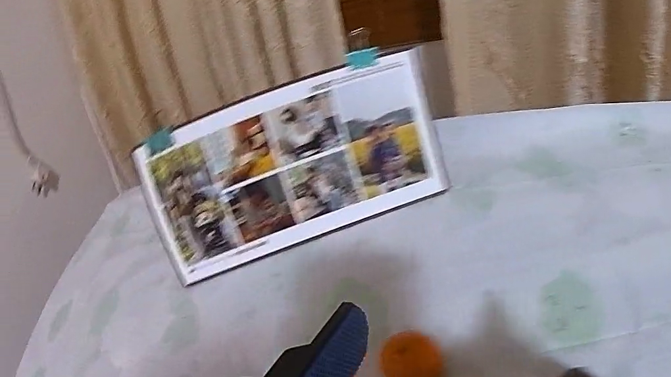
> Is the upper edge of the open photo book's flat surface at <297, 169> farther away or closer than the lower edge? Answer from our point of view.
closer
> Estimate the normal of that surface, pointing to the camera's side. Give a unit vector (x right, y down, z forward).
x=0.02, y=0.22, z=-0.98
